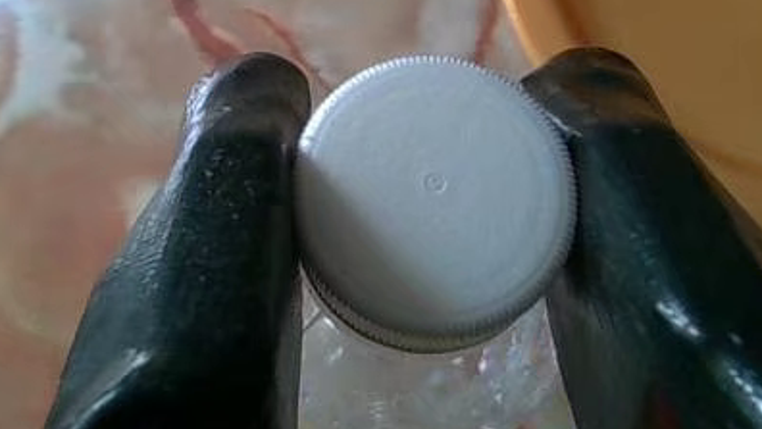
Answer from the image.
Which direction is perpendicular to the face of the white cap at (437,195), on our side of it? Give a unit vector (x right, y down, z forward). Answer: [-0.05, -0.21, -0.98]
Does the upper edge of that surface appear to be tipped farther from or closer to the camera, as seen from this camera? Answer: farther
